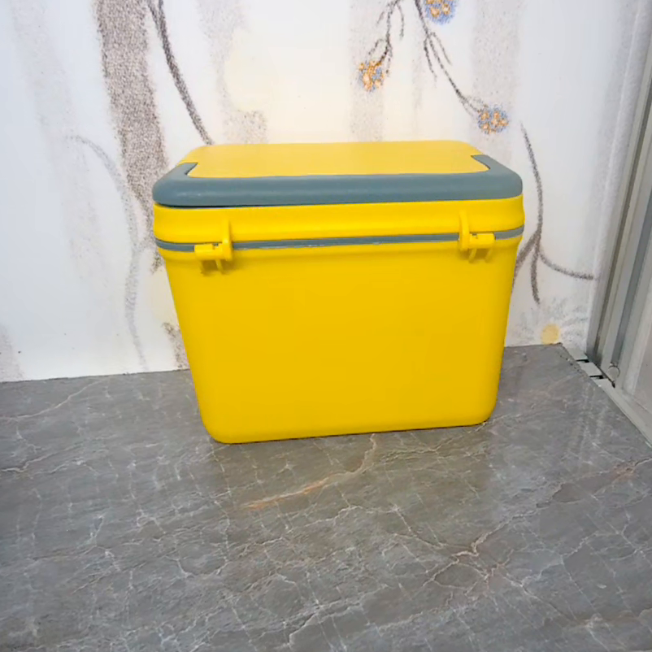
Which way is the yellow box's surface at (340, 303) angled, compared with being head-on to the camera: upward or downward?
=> down
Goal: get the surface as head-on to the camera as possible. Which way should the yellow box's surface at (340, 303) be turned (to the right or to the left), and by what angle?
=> turn it left by 4°
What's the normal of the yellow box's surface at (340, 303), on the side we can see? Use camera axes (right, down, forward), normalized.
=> (0.04, 0.42, -0.91)
